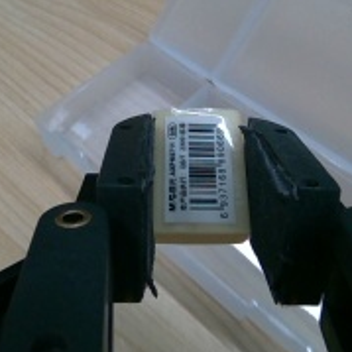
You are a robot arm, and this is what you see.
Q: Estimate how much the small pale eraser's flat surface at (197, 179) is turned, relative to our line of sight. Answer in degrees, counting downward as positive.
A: -25
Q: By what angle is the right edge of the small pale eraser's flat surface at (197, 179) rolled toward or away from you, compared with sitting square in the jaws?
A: 3° away.
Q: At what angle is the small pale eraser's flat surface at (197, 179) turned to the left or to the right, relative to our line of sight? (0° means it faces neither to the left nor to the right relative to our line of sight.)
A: 8° right.
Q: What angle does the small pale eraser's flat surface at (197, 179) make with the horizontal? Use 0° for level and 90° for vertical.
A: 7°.
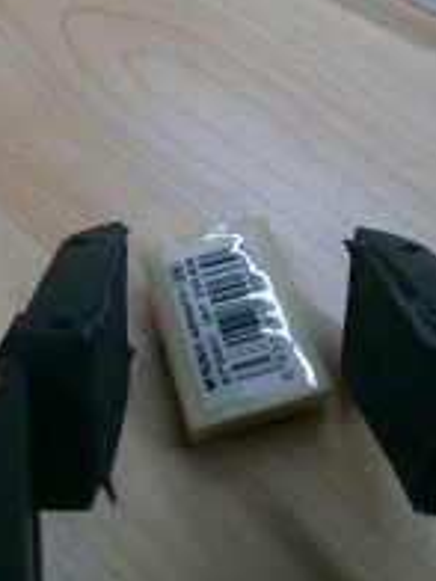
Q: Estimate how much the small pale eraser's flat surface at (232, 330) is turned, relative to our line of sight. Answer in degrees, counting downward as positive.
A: -20
